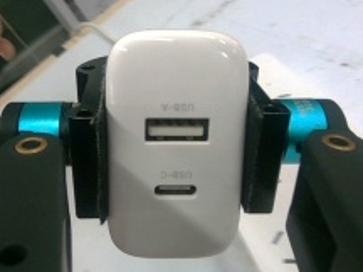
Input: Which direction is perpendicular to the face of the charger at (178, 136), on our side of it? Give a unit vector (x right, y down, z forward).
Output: x=0.07, y=0.30, z=-0.95
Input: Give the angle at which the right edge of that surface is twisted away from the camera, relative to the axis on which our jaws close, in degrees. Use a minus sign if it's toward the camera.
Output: -3
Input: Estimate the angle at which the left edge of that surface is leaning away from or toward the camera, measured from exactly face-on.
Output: 4° toward.
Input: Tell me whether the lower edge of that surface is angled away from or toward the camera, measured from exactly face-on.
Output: Away.
